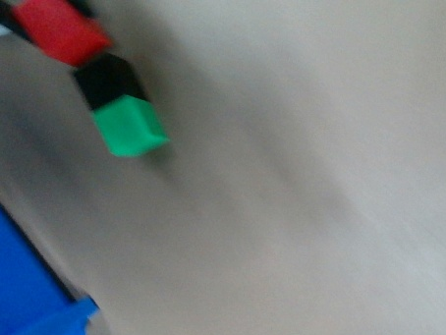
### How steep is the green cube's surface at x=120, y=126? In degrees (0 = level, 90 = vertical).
3 degrees.

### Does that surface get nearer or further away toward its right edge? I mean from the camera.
Nearer.

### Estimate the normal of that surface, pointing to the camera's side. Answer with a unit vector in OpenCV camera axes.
[-0.26, 0.08, -0.96]

